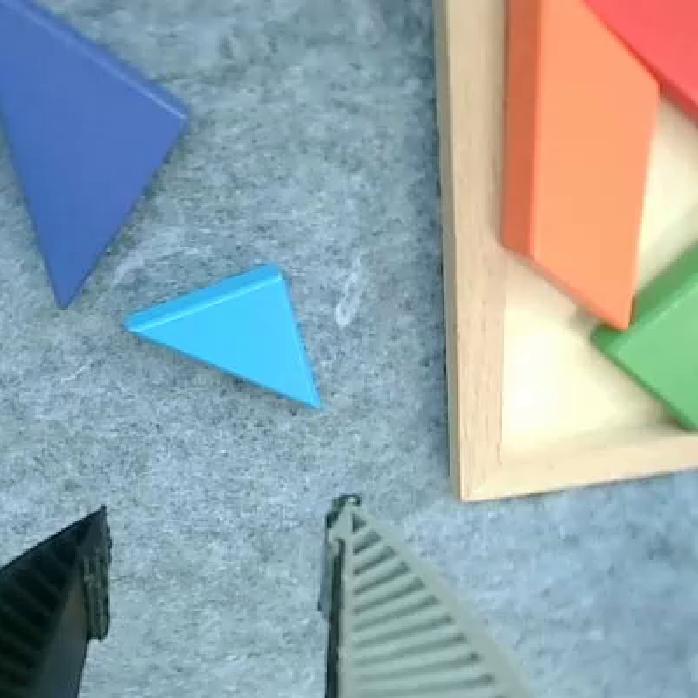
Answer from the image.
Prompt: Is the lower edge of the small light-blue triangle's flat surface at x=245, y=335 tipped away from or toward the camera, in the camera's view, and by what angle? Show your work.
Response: Normal (right, down, forward): [0.23, 0.46, -0.86]
Result: away from the camera by 26°

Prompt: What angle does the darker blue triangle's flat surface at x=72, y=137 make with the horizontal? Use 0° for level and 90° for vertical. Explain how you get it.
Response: Normal (right, down, forward): [0.23, 0.50, -0.83]
Up: [0.22, 0.48, -0.85]
Result: 2°

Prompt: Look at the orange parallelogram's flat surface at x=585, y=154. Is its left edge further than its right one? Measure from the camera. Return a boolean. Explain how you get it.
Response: Normal (right, down, forward): [0.21, 0.50, -0.84]
Result: false

